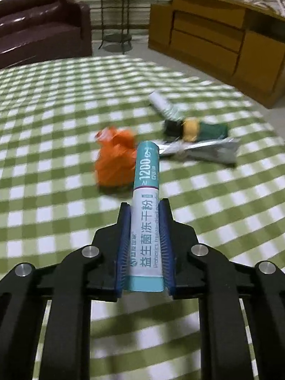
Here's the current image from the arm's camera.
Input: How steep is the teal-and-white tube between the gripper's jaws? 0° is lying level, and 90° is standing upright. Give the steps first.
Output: Ends: upper [145, 141]; lower [144, 292]
Axis, lower to upper (right, down, forward): [0.02, -0.85, 0.52]
Up: [0.02, -0.58, -0.82]
Result: 4 degrees
